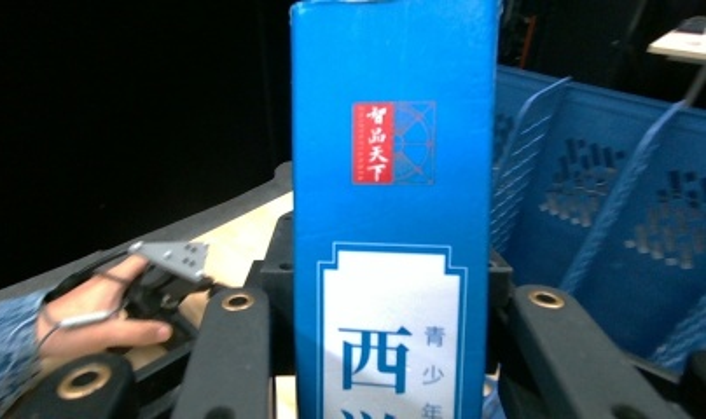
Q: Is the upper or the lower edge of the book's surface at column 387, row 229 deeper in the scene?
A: lower
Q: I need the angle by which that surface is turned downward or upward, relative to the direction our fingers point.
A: up by 8°
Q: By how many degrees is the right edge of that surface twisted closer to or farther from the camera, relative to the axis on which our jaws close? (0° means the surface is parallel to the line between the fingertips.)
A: closer by 7°
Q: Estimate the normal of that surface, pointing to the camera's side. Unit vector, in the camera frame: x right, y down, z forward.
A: x=-0.07, y=0.16, z=-0.99
